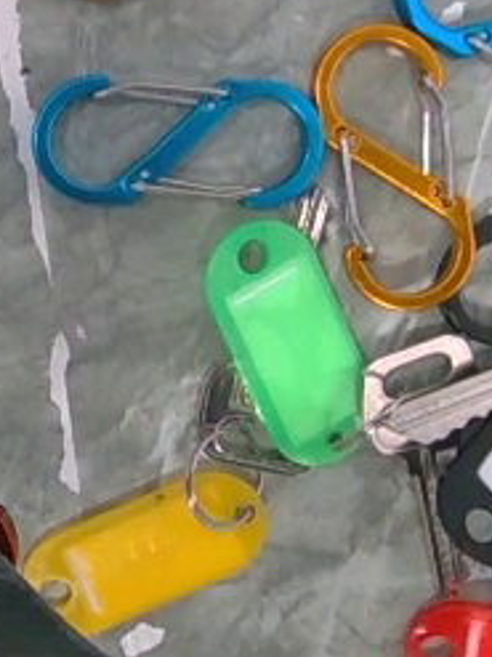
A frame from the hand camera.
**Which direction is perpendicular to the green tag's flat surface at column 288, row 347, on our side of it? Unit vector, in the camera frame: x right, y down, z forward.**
x=0.39, y=0.13, z=-0.91

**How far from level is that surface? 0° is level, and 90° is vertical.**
7°

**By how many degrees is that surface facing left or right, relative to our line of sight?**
right by 26°

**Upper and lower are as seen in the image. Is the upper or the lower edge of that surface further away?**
the lower edge

